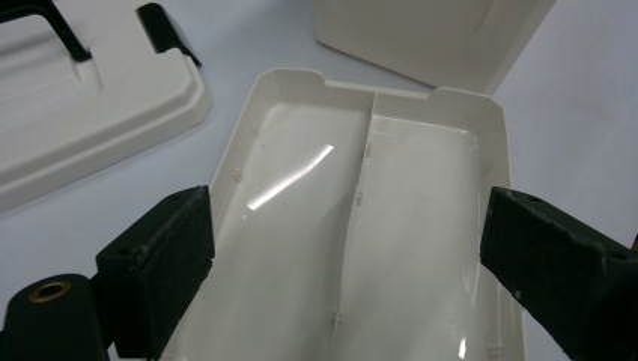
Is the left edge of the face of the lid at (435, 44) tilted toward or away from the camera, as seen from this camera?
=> away from the camera
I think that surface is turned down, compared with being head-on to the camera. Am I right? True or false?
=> true
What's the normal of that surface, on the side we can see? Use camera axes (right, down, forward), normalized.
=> [-0.51, 0.78, -0.36]
